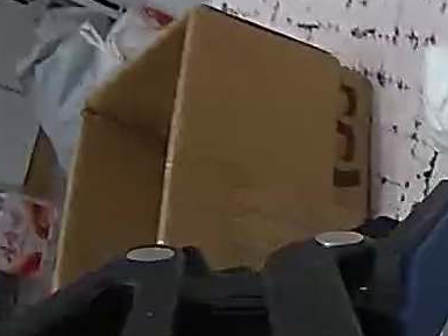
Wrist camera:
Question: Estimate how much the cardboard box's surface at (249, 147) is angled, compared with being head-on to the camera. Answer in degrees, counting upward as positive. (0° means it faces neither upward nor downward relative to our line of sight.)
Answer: 19

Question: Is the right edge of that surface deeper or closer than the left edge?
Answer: Deeper.

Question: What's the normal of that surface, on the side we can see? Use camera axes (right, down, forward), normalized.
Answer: (0.39, -0.27, -0.88)

